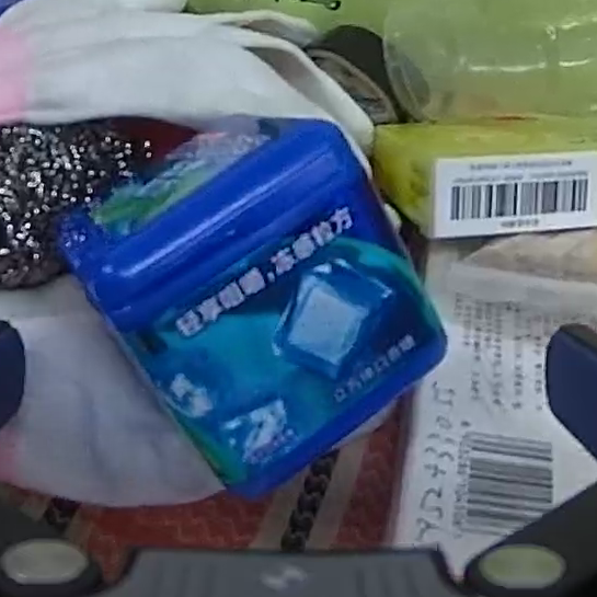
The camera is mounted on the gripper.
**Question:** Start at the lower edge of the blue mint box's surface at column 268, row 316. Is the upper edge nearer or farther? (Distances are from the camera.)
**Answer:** Nearer

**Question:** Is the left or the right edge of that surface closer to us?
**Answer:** Left

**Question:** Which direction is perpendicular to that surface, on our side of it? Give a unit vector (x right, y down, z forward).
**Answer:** x=0.34, y=0.16, z=-0.93

